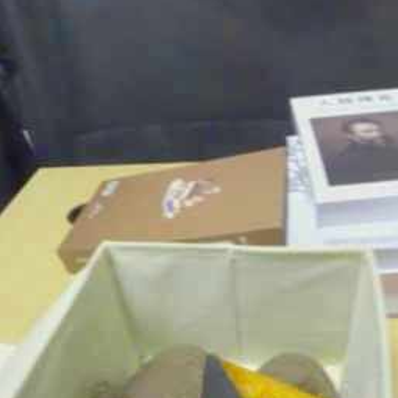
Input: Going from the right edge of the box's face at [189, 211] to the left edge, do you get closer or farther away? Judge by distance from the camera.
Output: farther away
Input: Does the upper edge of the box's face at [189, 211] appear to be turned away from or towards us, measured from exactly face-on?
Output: away from us
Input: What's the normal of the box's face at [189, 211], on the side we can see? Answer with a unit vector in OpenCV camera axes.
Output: x=-0.30, y=-0.81, z=-0.51
